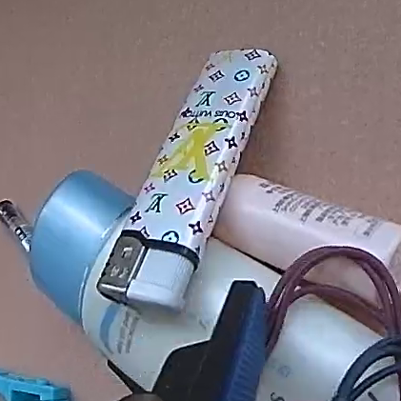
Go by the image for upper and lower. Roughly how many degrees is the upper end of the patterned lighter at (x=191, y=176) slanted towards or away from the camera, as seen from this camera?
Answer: Away from the camera by 29 degrees.
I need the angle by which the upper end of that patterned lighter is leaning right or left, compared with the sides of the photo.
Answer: Right by 24 degrees.
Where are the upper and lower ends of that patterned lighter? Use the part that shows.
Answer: (x=253, y=44) and (x=133, y=310)
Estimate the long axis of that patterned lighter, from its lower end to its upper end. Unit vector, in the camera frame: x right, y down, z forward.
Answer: (0.36, -0.83, 0.43)
